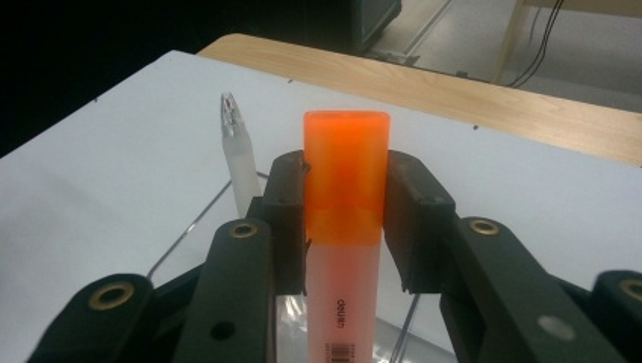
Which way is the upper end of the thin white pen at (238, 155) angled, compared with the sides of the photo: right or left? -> Left.
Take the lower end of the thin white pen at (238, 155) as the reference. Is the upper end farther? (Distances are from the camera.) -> No.
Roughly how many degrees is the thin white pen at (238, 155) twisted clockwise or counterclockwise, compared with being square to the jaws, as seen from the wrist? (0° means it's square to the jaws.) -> Counterclockwise by 7°.
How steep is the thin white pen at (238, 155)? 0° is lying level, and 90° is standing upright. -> 58°.
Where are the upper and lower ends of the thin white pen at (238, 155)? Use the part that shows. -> (226, 92) and (250, 215)
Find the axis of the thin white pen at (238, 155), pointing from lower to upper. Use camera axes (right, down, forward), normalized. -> x=-0.12, y=-0.95, z=-0.29
